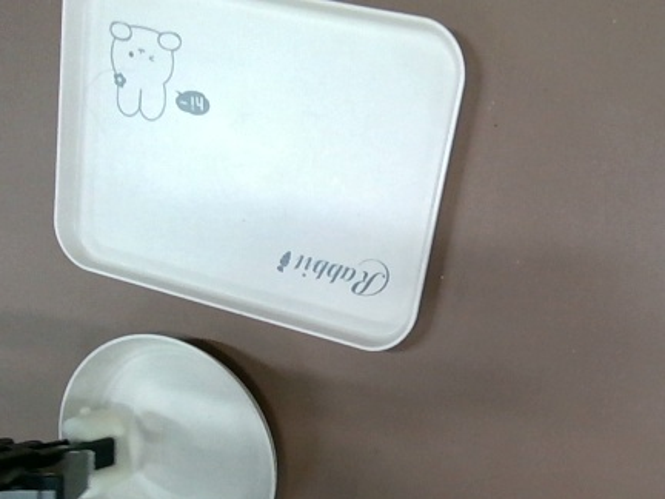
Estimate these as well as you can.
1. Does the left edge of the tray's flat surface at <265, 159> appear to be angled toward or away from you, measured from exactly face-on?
Away
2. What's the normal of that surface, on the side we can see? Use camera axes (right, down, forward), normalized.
(-0.47, 0.01, -0.88)
